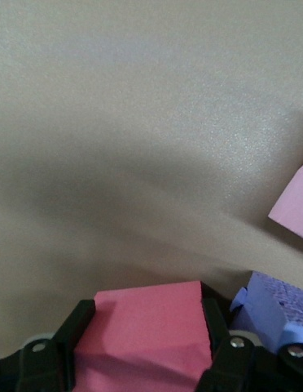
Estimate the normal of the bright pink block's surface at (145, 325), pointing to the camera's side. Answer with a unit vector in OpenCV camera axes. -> [-0.11, -0.98, -0.18]
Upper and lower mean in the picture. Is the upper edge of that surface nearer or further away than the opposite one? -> Further away.
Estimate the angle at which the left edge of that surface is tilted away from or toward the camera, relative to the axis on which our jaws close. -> Away by 5°.
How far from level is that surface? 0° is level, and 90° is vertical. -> 85°.
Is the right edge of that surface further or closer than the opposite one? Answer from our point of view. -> Closer.
